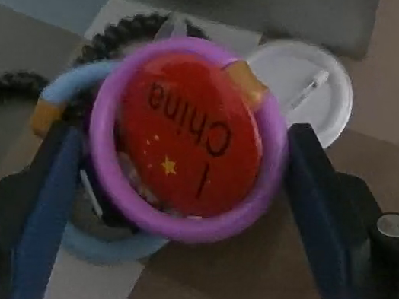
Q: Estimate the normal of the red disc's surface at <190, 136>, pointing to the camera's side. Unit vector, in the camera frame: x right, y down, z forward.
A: [-0.40, 0.18, -0.90]
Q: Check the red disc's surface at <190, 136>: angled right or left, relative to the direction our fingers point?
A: left
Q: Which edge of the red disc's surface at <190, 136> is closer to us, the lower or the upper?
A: upper
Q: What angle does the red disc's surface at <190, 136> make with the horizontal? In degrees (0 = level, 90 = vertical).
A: 32 degrees
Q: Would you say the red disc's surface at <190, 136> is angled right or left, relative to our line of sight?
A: left
